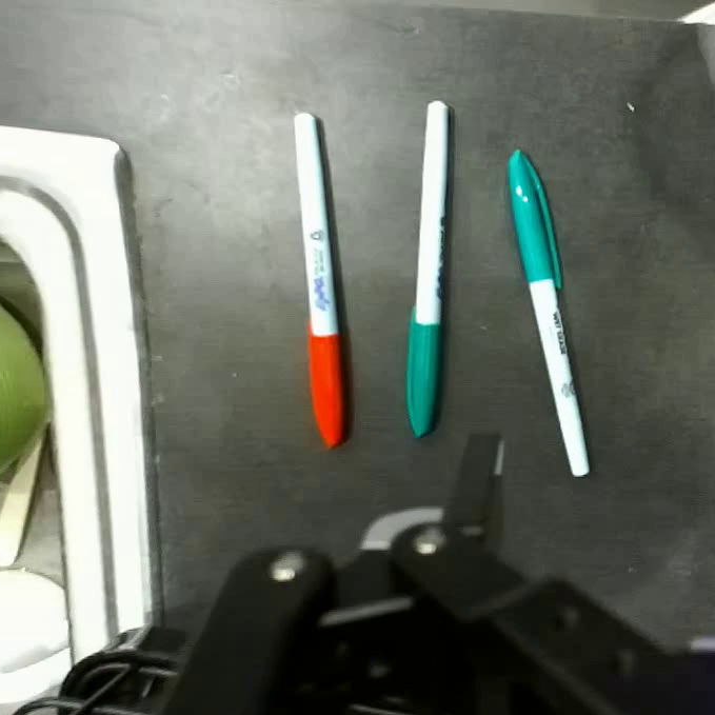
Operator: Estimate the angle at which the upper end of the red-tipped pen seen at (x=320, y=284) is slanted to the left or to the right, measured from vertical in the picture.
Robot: Left by 4°
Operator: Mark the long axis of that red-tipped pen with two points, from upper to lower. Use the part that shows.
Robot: (x=307, y=113) and (x=331, y=447)
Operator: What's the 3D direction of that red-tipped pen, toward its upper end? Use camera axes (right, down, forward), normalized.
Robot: [-0.06, -0.99, -0.16]
